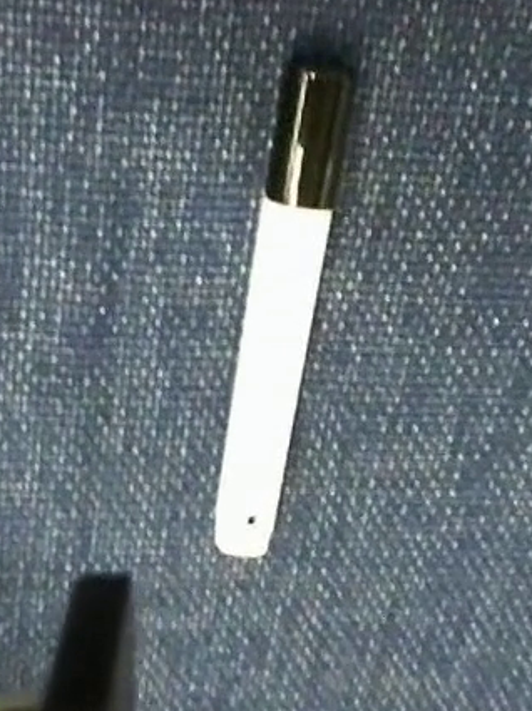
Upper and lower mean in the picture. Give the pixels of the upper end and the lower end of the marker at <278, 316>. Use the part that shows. <323, 62> and <236, 556>
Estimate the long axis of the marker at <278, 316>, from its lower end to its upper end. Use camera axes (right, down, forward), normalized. [0.15, -0.90, -0.41]
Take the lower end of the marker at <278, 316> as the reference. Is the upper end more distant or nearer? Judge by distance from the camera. Nearer.
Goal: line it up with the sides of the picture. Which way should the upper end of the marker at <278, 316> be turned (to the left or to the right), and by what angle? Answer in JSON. {"turn": "left", "degrees": 10}
